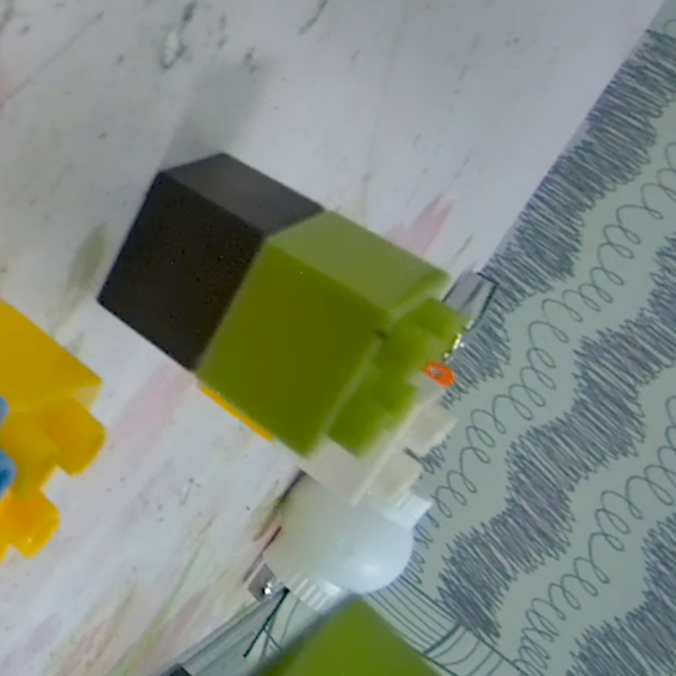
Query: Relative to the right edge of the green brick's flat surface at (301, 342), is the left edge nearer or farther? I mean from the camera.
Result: farther
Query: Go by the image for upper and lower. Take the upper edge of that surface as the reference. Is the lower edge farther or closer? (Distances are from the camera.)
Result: farther
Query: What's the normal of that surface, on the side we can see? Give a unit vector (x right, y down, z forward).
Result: x=-0.30, y=0.23, z=-0.93
